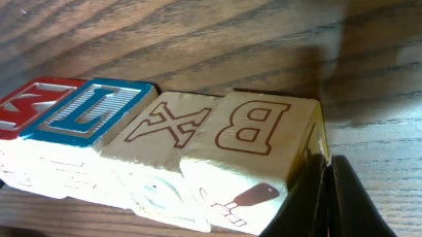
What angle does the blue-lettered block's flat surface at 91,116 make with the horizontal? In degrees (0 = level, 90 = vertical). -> 88 deg.
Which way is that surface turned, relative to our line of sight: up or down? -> Up.
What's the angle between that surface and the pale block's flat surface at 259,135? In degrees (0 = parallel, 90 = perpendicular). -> 5 deg.
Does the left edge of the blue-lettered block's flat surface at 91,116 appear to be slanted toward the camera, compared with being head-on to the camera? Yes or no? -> No.
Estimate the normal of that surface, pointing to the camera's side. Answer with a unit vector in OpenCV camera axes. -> [-0.29, -0.70, -0.65]
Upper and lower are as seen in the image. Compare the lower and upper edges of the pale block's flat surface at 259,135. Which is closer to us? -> Lower.
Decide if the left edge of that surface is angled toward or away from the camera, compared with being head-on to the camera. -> Away.
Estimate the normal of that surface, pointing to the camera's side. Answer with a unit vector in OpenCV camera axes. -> [-0.23, -0.76, -0.61]
